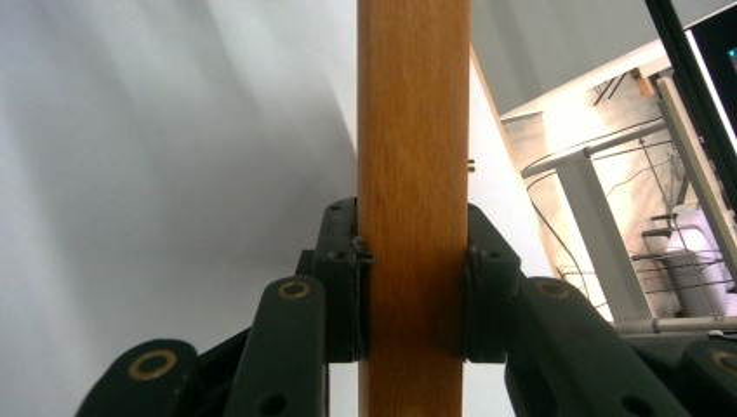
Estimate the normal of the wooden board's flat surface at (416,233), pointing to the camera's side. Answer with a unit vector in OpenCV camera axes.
x=0.04, y=0.06, z=-1.00

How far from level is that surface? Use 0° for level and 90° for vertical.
45°

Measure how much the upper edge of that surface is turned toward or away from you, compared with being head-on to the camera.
8° toward me

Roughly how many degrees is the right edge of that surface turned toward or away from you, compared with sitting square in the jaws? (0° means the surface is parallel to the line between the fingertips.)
2° away from me

